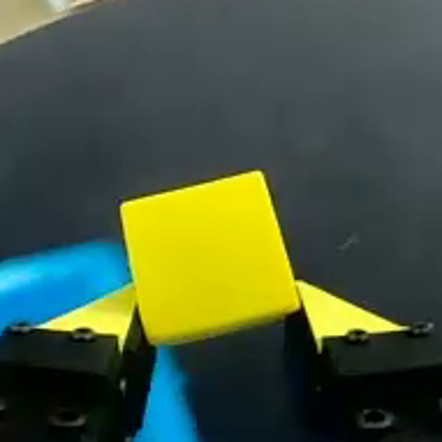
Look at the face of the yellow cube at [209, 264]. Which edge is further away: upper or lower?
Upper

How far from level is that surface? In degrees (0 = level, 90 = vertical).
11°

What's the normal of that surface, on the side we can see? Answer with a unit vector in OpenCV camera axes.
(-0.01, -0.27, -0.96)

